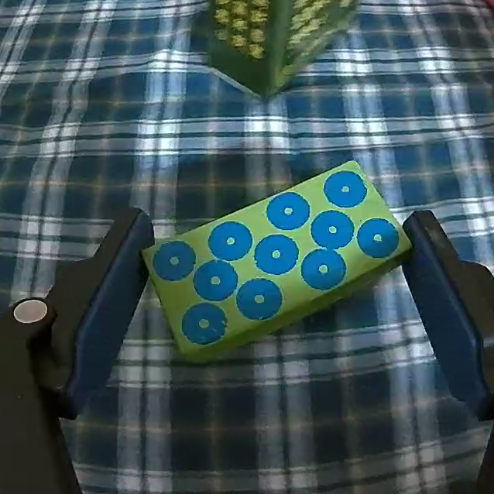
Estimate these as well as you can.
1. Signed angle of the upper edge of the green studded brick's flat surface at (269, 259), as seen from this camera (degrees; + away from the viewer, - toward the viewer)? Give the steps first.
Normal (right, down, forward): x=-0.05, y=-0.35, z=-0.94
Result: 19
